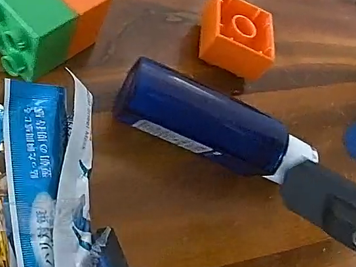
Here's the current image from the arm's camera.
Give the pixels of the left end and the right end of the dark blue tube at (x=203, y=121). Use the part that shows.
(x=122, y=84) and (x=283, y=161)
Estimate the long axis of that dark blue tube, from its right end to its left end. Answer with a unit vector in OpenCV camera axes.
x=-0.88, y=-0.39, z=-0.28
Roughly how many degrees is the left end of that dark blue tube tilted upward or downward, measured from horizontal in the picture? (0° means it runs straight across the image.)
up by 26°
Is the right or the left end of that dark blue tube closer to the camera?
left
